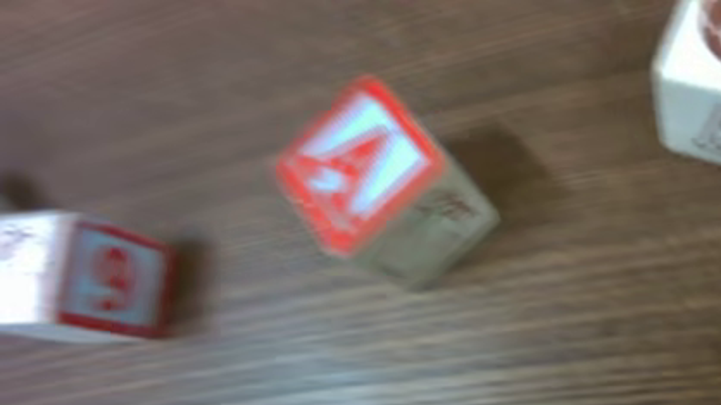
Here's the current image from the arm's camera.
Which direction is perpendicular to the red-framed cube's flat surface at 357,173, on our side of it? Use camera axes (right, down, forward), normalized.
(-0.51, -0.34, -0.79)
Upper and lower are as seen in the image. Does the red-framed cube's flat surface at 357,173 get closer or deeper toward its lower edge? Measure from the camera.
Closer
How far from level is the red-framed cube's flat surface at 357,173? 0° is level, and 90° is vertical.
3°
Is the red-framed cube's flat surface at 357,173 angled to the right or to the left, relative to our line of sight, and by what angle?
34° left
